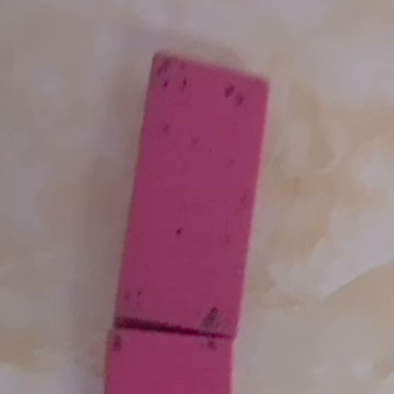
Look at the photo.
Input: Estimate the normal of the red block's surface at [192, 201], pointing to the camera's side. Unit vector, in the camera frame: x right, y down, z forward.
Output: [0.11, -0.33, -0.94]
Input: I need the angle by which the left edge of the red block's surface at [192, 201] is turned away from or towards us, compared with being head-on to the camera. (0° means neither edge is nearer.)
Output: towards us by 7 degrees
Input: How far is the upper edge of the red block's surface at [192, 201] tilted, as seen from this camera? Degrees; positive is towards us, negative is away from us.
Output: -19
